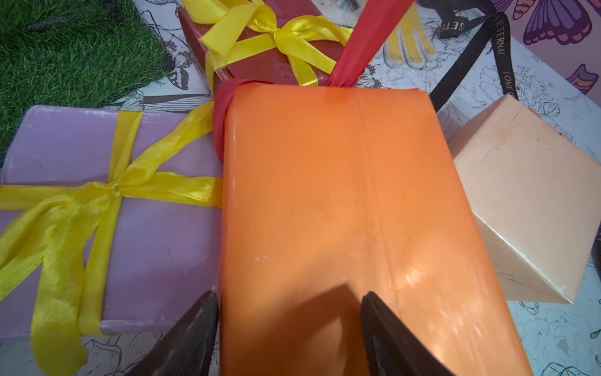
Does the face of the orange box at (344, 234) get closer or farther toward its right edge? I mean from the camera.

Farther.

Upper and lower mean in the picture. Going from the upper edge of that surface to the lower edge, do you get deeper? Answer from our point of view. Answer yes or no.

No.

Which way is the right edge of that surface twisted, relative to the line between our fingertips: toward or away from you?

Away.

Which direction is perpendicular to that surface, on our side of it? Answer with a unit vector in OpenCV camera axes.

[0.19, -0.35, -0.92]

